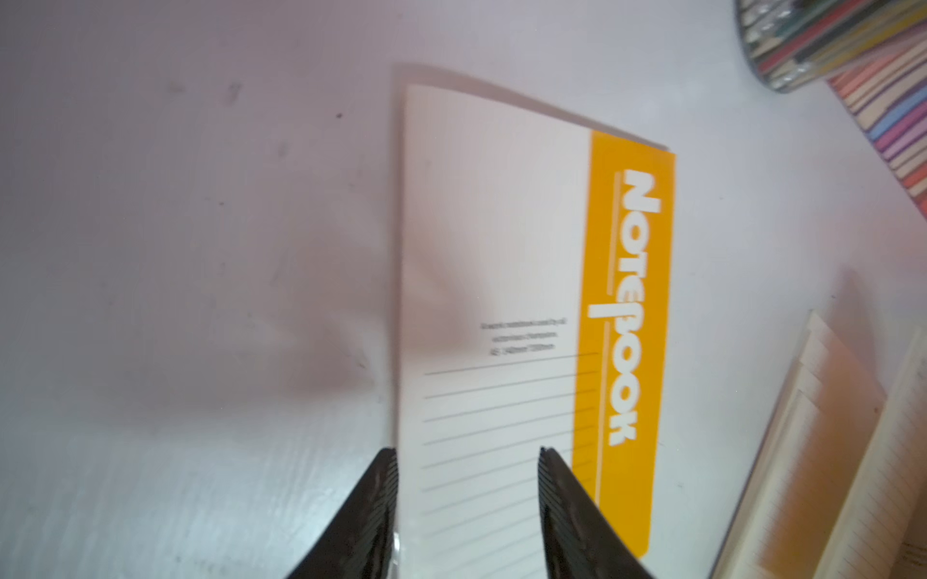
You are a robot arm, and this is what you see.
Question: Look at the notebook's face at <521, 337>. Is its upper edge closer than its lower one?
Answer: yes

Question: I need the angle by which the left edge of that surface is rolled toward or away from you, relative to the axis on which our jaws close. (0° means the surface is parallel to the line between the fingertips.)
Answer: toward me by 23°

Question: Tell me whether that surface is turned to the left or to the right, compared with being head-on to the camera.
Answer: to the right

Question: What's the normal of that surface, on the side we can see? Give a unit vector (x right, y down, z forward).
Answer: [0.39, 0.09, -0.92]

